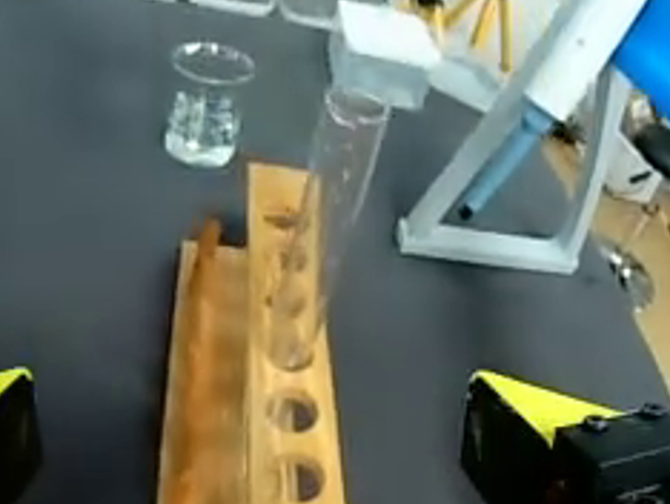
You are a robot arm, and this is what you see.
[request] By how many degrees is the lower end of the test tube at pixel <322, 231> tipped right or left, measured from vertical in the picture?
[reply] 15° left
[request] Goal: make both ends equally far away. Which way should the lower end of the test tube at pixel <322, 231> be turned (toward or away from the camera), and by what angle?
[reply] turn it 43° toward the camera
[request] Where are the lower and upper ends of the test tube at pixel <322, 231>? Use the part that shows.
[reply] <283, 370> and <358, 92>
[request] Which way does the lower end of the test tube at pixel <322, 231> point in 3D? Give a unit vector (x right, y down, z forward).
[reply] x=-0.21, y=0.72, z=0.66
